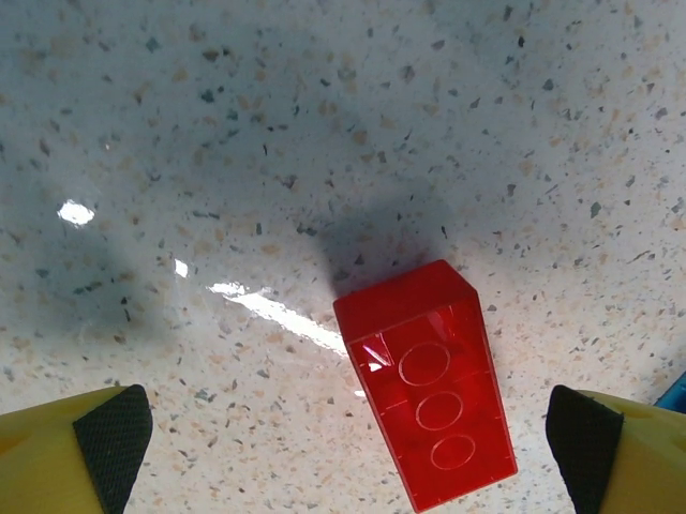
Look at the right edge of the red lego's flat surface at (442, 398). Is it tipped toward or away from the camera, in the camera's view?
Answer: Away
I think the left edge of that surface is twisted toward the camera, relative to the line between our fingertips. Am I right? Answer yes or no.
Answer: Yes
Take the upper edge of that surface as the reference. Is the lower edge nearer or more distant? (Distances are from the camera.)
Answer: More distant
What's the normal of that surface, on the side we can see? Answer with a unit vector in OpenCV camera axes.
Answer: (0.17, 0.37, -0.91)
